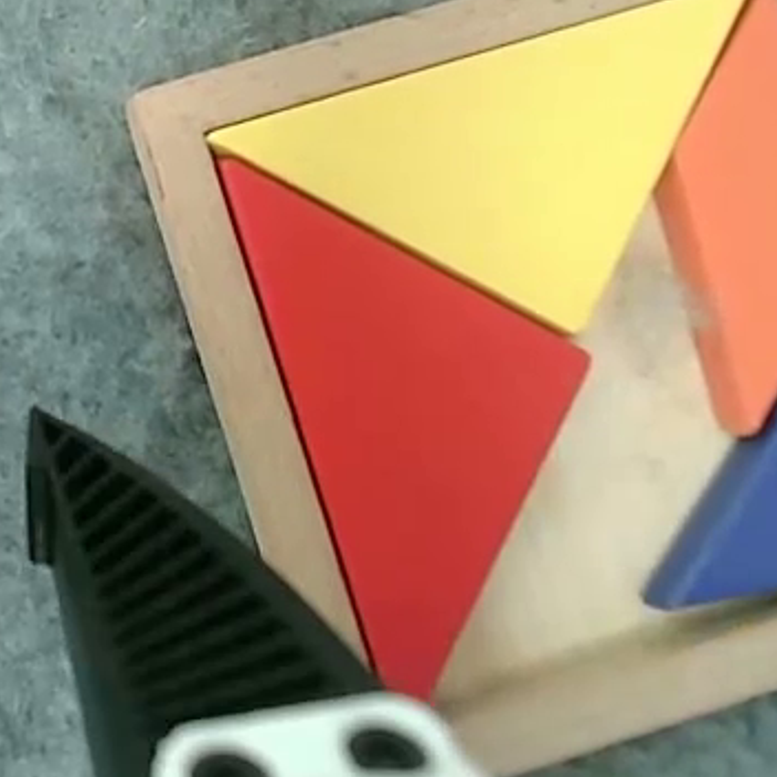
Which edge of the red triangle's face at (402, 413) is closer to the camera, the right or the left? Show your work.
Normal (right, down, forward): x=0.30, y=-0.03, z=-0.95
Result: The left edge

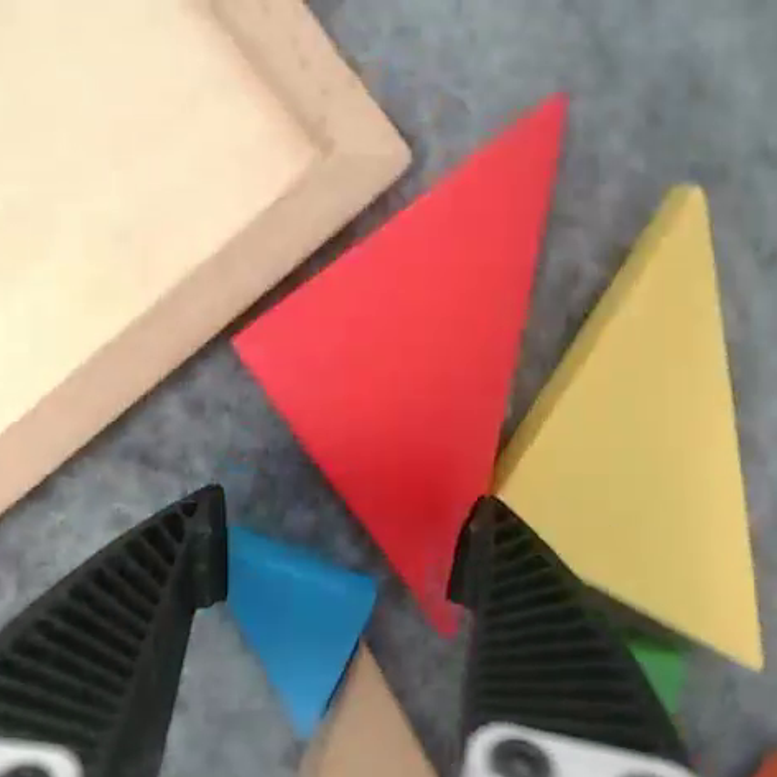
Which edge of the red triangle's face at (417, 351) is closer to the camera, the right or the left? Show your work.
Normal (right, down, forward): x=0.25, y=0.18, z=-0.95
Result: The left edge

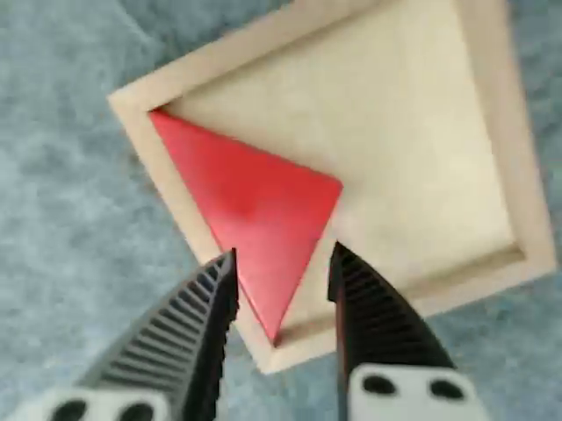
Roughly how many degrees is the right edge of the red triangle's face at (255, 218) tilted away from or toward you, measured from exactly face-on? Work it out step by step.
Normal (right, down, forward): x=0.00, y=0.30, z=-0.95
Result: 4 degrees toward me

